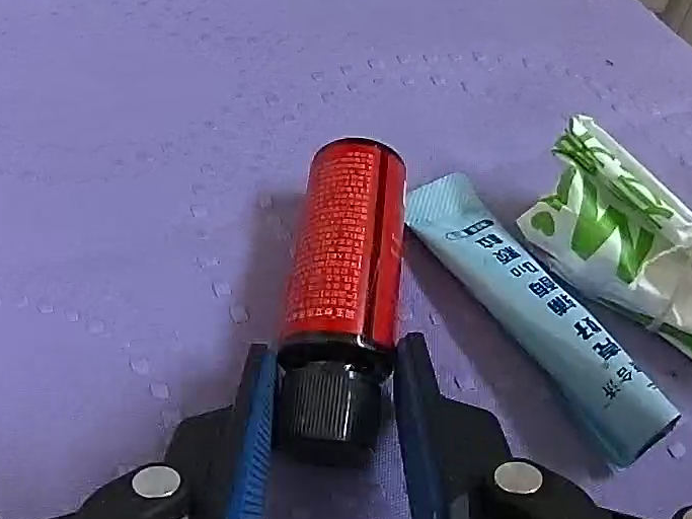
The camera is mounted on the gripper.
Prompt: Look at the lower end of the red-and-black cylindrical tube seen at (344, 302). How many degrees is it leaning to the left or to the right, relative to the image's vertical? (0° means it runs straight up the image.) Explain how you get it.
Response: Ends: lower (321, 464); upper (367, 139)
Result: 8 degrees left

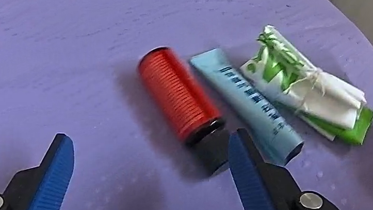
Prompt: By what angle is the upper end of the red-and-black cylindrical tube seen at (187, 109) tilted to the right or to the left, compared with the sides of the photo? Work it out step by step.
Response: Ends: upper (149, 52); lower (224, 166)
Result: 33 degrees left

